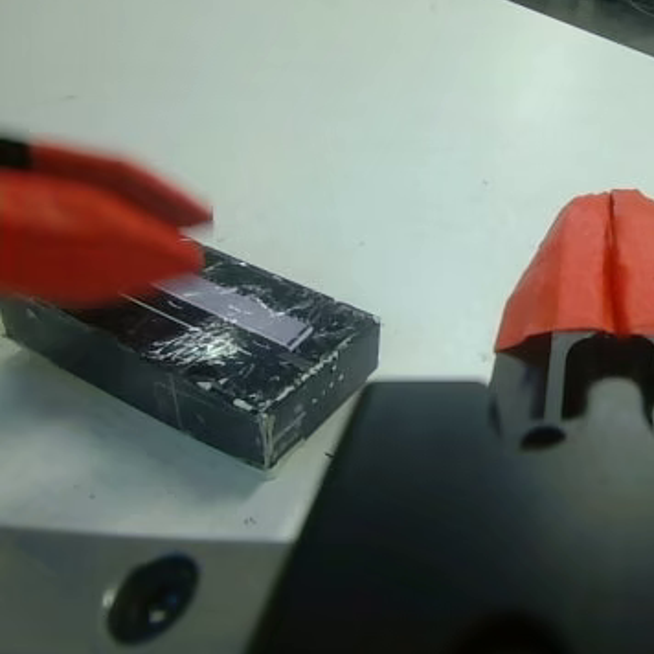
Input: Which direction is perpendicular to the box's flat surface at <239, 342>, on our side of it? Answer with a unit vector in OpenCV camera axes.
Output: [-0.07, -0.66, -0.75]
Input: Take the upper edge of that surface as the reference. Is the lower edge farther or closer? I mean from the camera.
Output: Closer.
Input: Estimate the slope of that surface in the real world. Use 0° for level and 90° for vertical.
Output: 1°.
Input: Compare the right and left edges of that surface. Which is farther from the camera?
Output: Left.
